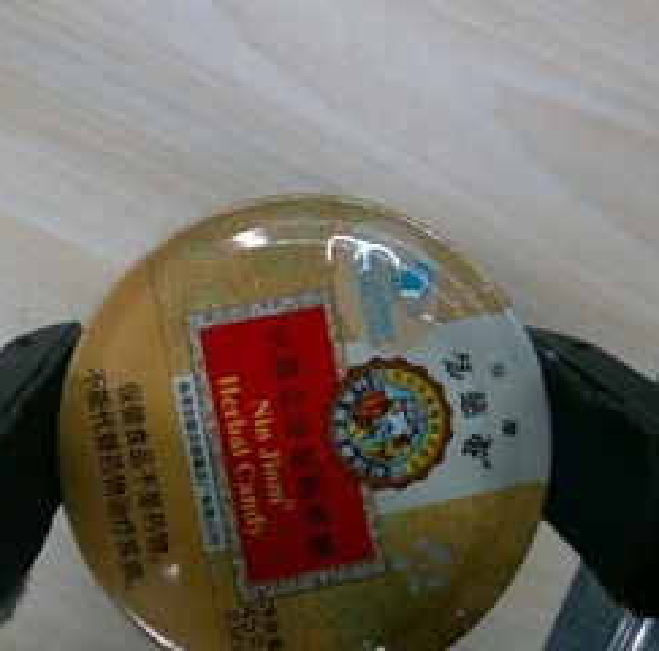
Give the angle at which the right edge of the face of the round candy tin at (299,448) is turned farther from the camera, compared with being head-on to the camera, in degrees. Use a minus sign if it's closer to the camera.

8

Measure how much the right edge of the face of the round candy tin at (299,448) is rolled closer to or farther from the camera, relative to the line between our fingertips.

2 degrees farther

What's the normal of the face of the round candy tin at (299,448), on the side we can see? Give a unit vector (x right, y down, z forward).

[0.19, -0.06, -0.98]

